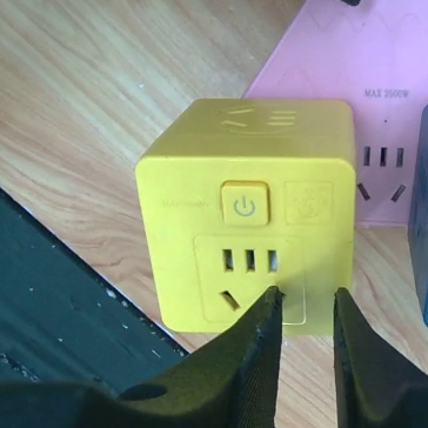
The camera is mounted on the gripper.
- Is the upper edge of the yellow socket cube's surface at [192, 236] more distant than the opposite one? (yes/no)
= No
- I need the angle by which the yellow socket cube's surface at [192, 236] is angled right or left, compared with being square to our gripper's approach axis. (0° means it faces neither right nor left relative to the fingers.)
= Left by 1 degree
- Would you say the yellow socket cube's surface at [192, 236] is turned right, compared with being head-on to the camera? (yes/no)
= No
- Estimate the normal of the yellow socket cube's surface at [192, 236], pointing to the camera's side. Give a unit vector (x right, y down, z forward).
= [-0.22, 0.45, -0.87]
